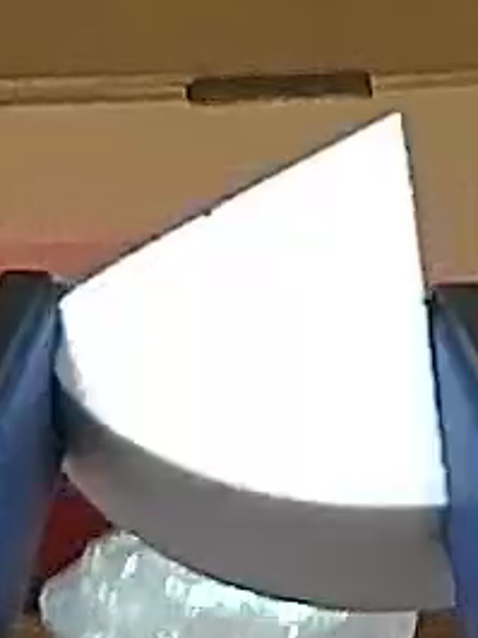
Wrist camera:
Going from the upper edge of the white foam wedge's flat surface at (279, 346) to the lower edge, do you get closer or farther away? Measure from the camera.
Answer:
Closer.
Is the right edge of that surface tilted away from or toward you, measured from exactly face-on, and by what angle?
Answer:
Toward me by 5°.
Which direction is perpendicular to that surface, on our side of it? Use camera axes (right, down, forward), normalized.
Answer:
(-0.07, -0.75, -0.65)
